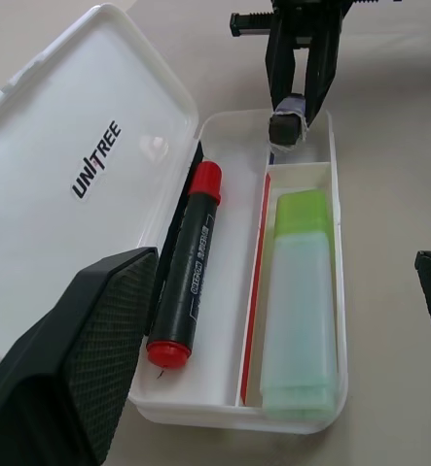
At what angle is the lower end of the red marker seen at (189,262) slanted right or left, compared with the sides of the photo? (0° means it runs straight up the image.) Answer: Left by 14°.
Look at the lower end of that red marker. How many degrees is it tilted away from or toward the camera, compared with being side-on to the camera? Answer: Toward the camera by 38°.
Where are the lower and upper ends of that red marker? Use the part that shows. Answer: (164,368) and (213,161)
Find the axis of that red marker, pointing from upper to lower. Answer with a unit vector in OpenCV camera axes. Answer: x=-0.15, y=0.75, z=-0.65
